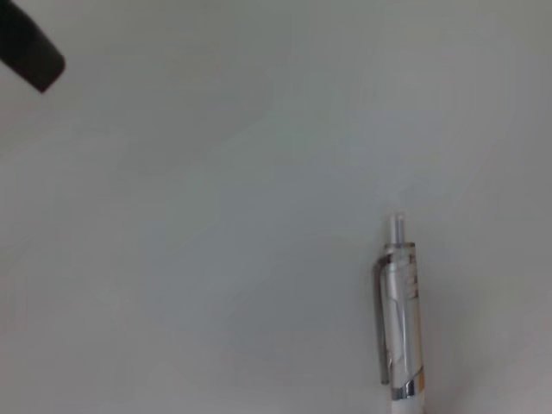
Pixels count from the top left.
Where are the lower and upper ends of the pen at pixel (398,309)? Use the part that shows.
(402,413) and (395,213)
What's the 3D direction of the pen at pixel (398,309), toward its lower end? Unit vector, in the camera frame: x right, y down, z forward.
[-0.01, 0.98, -0.18]
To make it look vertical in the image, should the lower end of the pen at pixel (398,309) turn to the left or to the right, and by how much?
turn it 2 degrees to the left
